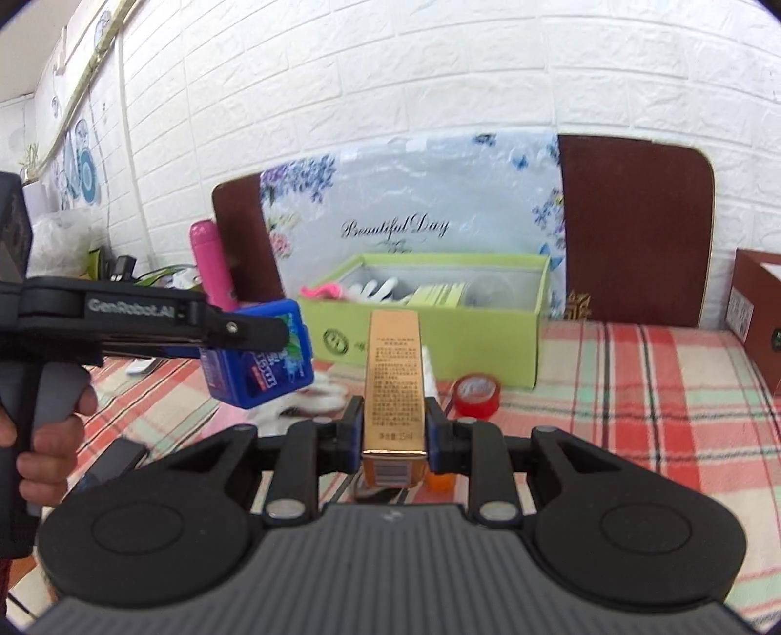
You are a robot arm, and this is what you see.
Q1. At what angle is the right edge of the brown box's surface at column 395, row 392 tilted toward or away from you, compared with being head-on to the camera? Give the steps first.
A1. Normal (right, down, forward): [-0.05, -0.76, -0.64]
Result: 3 degrees toward

